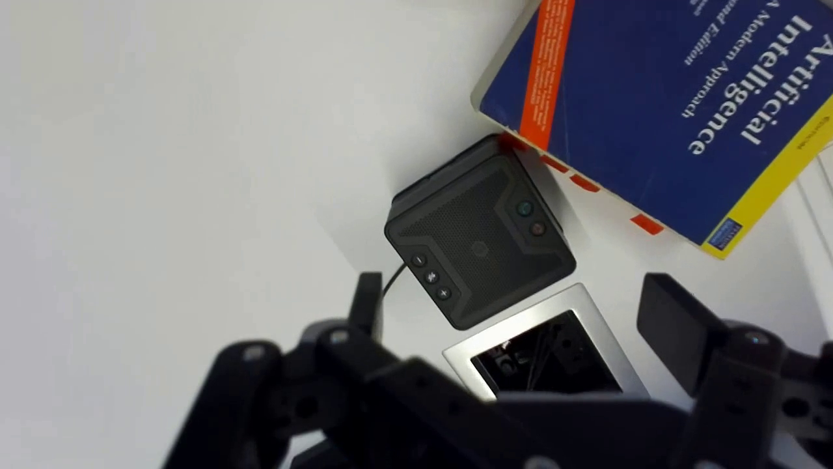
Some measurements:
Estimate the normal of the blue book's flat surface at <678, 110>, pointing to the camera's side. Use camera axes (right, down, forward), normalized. (-0.12, 0.33, -0.94)
